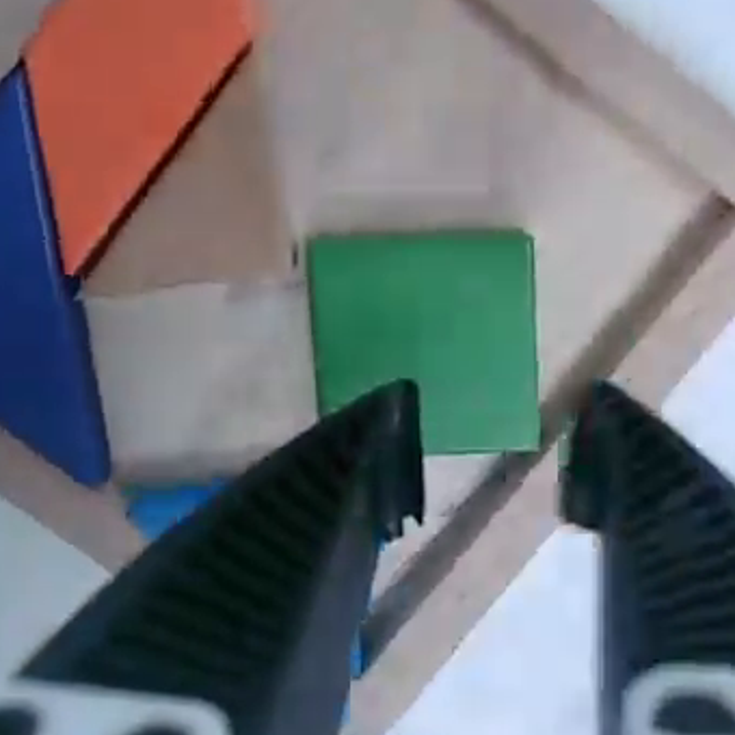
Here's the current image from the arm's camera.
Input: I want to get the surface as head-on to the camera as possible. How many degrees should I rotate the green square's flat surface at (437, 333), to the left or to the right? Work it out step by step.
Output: Normal (right, down, forward): [-0.09, 0.27, -0.96]
Result: Turn it right by 1°
